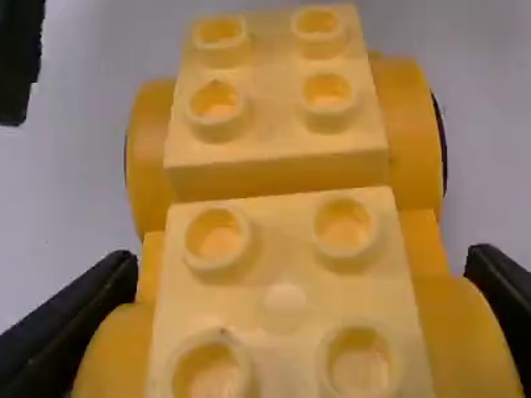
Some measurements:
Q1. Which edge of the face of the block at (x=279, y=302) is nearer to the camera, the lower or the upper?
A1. The lower edge

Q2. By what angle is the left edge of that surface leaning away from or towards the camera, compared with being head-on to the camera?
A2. Away from the camera by 5 deg

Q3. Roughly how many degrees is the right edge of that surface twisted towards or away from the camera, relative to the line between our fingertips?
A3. Towards the camera by 1 deg

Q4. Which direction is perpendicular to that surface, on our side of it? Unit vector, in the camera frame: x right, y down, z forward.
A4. [-0.09, -0.51, -0.86]

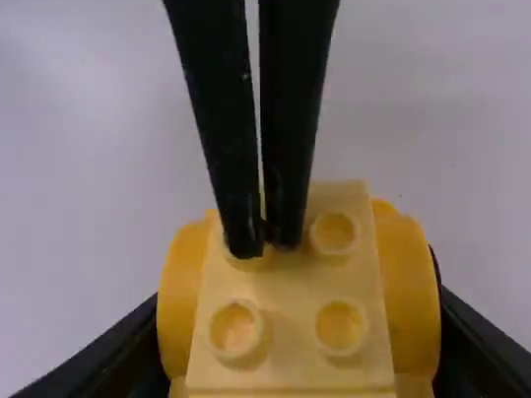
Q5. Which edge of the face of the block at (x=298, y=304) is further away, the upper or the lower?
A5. The upper edge

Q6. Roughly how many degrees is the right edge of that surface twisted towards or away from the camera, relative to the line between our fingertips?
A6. Towards the camera by 4 deg

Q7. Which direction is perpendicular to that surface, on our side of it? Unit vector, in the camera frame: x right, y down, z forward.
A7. [-0.17, -0.44, -0.88]

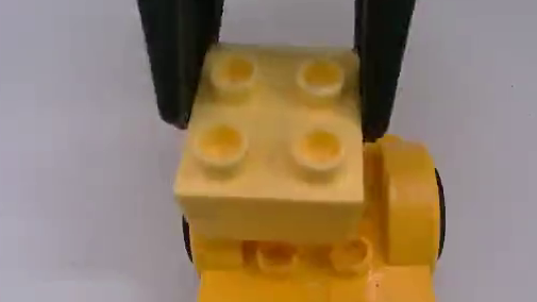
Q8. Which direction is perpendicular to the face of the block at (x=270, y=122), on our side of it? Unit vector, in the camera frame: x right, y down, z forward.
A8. [-0.07, -0.51, -0.86]

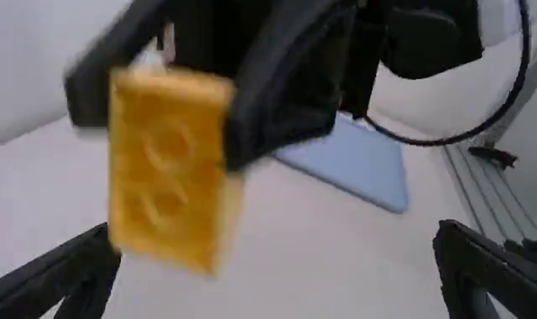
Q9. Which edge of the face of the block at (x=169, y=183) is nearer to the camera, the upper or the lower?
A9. The upper edge

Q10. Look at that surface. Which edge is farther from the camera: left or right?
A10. The left edge

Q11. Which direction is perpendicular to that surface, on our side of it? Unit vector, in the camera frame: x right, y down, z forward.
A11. [-0.17, 0.29, -0.94]

